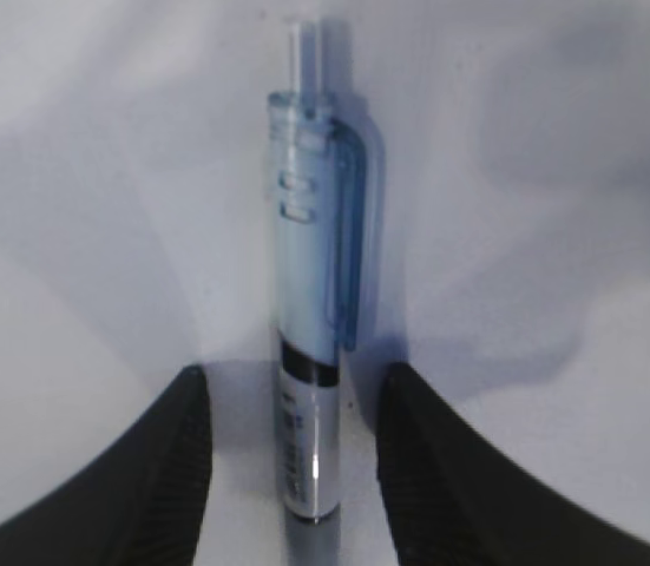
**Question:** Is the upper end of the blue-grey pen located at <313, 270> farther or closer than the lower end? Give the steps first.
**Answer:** Ends: upper <312, 21>; lower <314, 522>
Axis, lower to upper (right, down, forward): x=0.00, y=-0.93, z=-0.36
Result: closer

